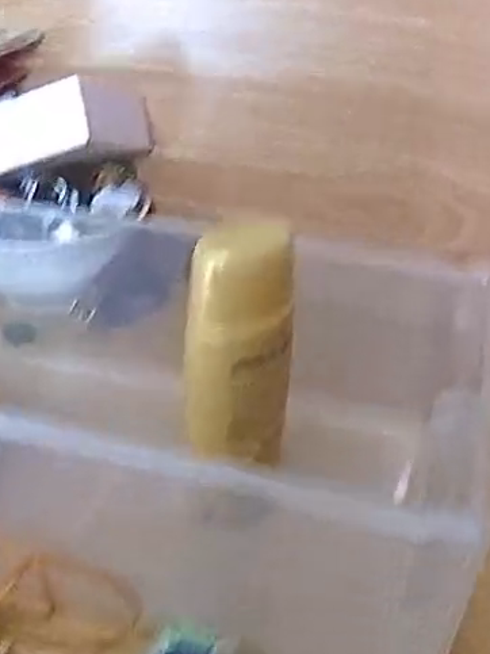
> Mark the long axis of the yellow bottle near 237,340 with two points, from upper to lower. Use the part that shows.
245,219 and 229,461
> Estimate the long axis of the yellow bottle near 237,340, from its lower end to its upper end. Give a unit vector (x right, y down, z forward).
x=0.06, y=-0.91, z=-0.42
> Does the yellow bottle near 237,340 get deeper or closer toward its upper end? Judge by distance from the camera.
Closer
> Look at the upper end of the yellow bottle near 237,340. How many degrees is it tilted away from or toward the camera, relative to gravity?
Away from the camera by 3 degrees
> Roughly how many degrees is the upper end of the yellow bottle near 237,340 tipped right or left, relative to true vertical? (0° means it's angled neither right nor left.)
0 degrees
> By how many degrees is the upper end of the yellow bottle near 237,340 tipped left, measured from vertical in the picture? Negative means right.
-4
